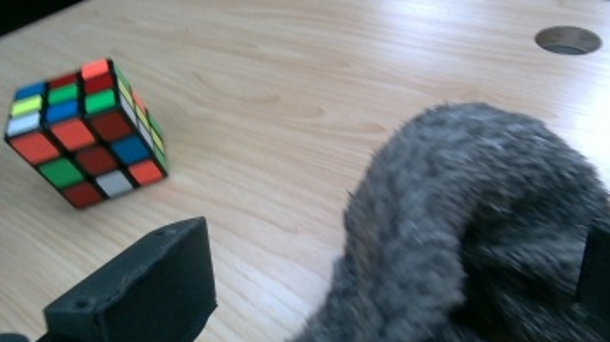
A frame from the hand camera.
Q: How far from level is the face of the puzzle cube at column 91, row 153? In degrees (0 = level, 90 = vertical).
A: 89 degrees
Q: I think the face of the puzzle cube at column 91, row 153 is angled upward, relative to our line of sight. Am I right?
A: no
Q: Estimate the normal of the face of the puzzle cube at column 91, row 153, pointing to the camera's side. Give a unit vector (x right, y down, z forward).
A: [0.34, 0.61, -0.71]
